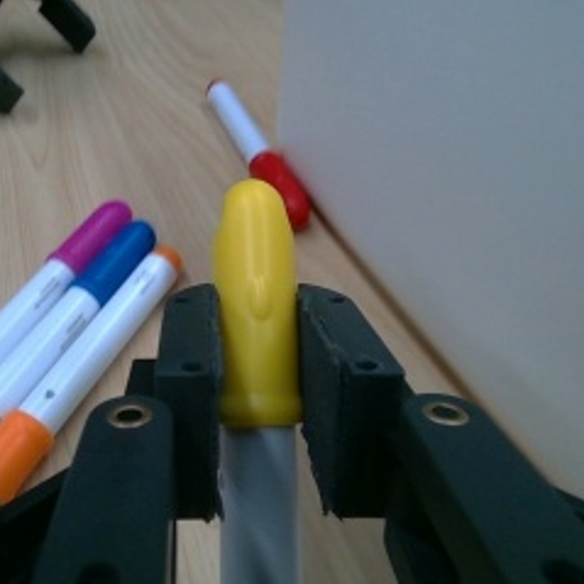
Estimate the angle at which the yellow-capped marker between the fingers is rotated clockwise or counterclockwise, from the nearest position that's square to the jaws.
3° clockwise
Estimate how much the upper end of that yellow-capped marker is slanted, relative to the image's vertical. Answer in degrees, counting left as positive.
0
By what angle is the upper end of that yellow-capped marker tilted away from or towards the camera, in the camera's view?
24° away from the camera
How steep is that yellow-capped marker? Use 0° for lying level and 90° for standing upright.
20°
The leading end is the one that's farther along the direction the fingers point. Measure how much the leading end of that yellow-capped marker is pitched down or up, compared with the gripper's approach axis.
49° up
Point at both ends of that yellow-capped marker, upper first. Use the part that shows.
(259,179) and (258,426)
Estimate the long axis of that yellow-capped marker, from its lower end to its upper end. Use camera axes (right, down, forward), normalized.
[-0.02, -0.92, 0.40]
